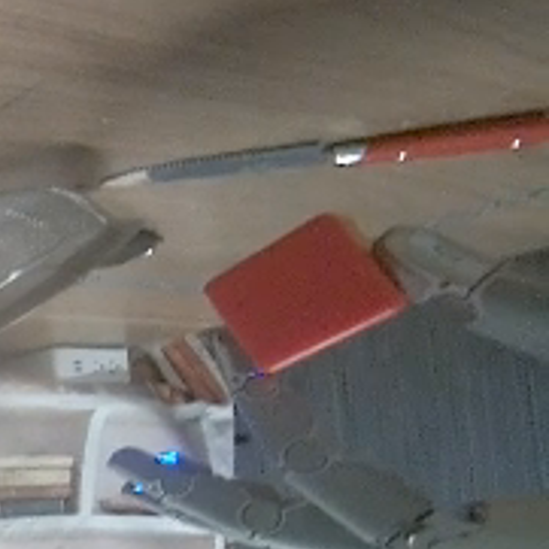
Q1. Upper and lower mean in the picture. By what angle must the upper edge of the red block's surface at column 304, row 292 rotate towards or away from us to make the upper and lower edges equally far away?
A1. turn it towards us by 14 degrees

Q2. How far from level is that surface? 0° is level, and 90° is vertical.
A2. 86 degrees

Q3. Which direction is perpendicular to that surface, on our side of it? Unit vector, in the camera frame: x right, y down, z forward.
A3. x=-0.01, y=-0.27, z=-0.96

